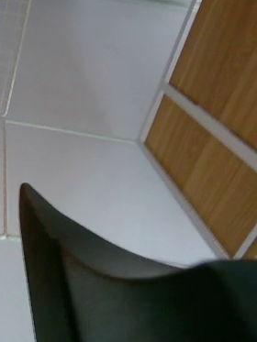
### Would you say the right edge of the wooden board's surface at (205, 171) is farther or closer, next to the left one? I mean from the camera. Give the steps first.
Normal (right, down, forward): x=-0.92, y=-0.09, z=-0.39
Result: Closer

